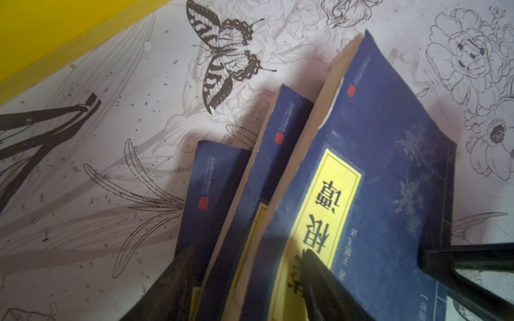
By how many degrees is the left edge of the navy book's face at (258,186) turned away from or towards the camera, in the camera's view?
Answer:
22 deg towards
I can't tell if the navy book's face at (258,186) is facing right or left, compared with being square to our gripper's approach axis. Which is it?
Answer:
right
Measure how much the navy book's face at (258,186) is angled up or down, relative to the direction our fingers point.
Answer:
40 deg up
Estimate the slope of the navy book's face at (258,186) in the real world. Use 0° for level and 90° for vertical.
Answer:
11 deg
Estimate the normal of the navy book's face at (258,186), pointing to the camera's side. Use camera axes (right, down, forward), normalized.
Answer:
x=0.36, y=-0.20, z=-0.91
